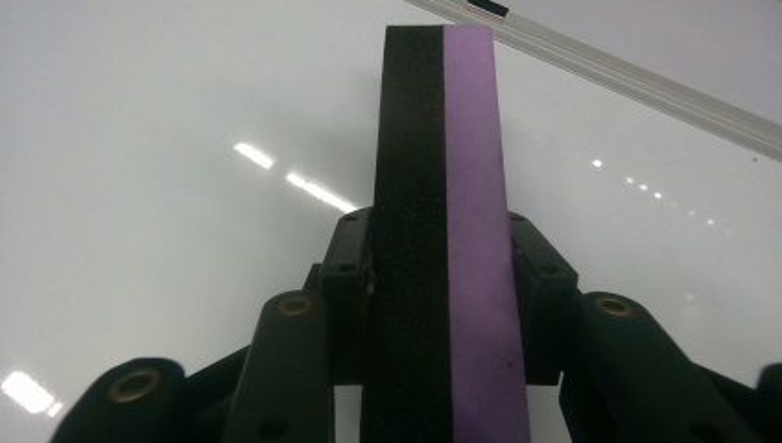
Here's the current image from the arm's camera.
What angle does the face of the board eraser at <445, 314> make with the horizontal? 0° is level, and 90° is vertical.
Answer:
5°
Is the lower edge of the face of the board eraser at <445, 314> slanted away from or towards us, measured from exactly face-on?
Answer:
towards us
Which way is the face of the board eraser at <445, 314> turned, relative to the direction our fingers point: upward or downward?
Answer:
upward
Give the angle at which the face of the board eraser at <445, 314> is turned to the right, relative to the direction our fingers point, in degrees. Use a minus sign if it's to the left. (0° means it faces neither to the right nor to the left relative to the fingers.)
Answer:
0
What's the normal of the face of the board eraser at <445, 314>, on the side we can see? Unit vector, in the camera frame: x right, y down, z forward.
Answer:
(0.01, -0.46, -0.89)
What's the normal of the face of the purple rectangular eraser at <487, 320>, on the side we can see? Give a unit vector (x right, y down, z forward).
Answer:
(0.02, -0.46, -0.89)
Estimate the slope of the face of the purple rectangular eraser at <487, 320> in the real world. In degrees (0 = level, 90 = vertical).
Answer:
4°
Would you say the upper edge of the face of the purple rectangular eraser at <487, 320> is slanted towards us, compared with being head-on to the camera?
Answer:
nope
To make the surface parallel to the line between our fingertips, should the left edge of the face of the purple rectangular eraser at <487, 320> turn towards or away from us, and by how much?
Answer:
turn it away from us by 1°
